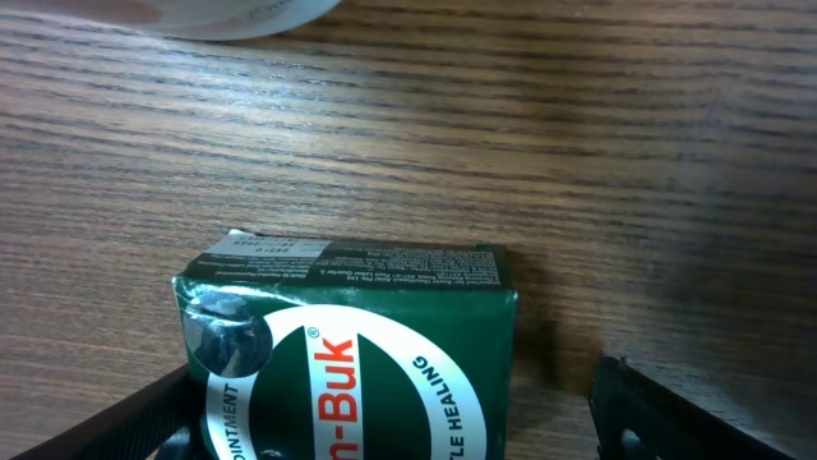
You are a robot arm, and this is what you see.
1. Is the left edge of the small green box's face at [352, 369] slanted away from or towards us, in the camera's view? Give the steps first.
Normal (right, down, forward): x=-0.07, y=0.22, z=-0.97
Result: away from us
